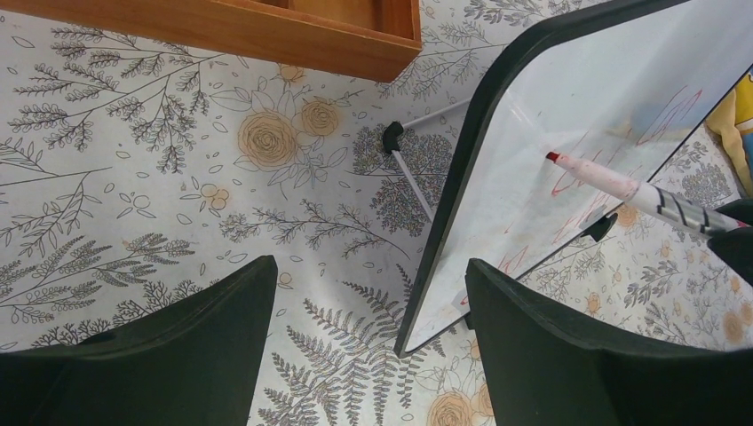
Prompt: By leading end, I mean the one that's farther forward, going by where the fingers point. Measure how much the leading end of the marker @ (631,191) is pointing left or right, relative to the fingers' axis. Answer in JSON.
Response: {"direction": "left", "degrees": 57}

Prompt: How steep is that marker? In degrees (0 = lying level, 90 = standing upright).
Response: 32°

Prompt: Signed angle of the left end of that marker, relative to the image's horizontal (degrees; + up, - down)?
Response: 24

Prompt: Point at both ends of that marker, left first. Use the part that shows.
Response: (547,153) and (738,238)

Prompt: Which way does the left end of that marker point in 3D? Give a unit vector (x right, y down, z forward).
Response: [-0.84, -0.46, 0.29]

